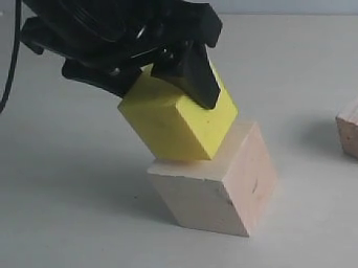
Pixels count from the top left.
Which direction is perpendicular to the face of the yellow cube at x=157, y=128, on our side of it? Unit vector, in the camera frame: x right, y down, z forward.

[-0.38, 0.73, -0.57]

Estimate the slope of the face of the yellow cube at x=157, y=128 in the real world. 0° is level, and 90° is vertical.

86°.

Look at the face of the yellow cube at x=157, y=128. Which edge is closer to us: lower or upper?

Upper.

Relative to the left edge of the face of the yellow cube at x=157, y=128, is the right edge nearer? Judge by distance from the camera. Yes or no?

Yes.

